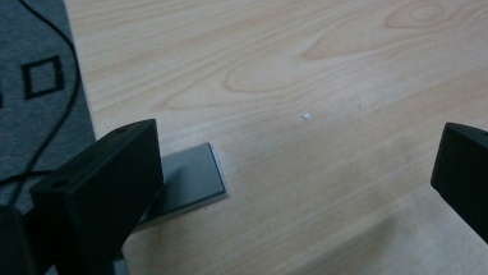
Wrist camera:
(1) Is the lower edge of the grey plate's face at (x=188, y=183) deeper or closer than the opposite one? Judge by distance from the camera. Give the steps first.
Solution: Normal (right, down, forward): [-0.03, -0.42, -0.91]
Result: Closer
